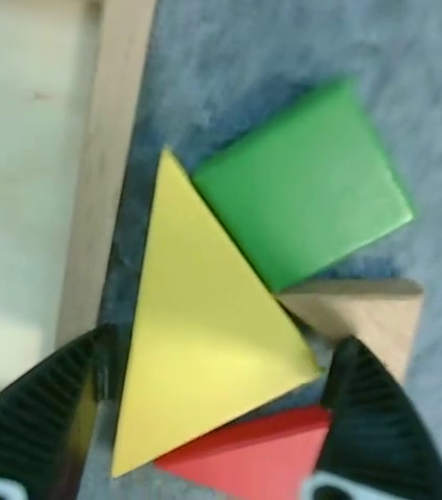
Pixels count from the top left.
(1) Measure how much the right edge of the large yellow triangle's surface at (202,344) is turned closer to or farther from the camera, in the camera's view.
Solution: Farther by 5°
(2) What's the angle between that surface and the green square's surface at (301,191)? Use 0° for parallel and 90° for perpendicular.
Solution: 3°
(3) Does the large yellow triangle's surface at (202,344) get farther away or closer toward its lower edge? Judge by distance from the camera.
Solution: Farther away
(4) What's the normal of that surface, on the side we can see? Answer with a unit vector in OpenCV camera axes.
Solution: (0.12, 0.39, -0.91)
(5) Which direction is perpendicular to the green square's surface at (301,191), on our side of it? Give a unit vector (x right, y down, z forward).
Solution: (0.08, 0.42, -0.90)
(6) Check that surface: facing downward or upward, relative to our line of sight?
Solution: Down
